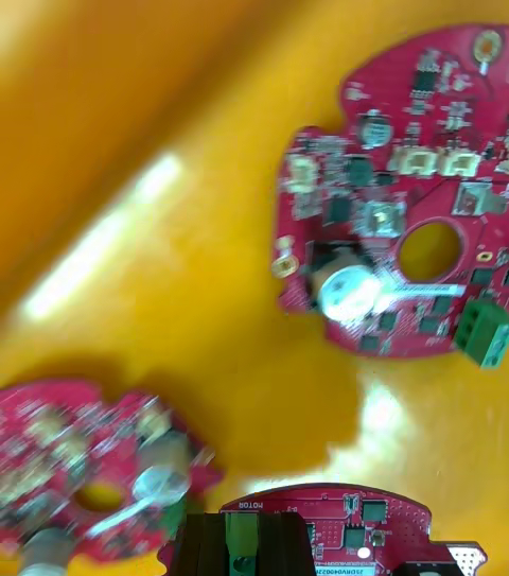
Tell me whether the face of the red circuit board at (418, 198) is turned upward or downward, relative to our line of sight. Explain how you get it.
Normal (right, down, forward): (0.06, 0.42, -0.90)
Result: Down
